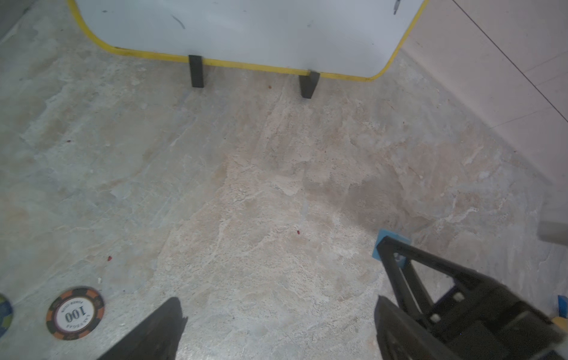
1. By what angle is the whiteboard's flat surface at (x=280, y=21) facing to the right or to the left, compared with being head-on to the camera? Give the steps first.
Normal (right, down, forward): [0.27, 0.77, -0.58]
Result: 16 degrees right
